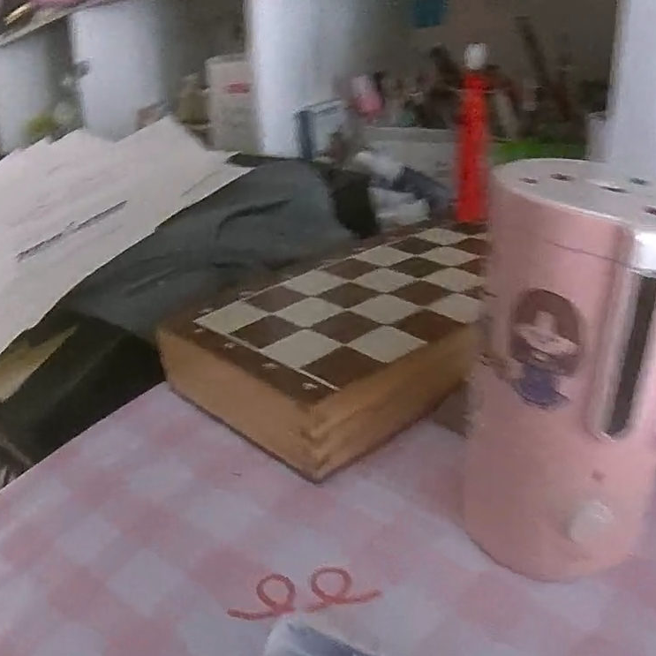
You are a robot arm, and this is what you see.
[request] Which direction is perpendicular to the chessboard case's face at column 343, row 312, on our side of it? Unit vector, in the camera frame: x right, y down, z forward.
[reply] (-0.06, -0.89, -0.46)
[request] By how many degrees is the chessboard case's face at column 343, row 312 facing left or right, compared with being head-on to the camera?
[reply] Left by 6 degrees.
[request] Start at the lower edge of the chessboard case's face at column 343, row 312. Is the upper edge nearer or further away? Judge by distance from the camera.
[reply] Further away.
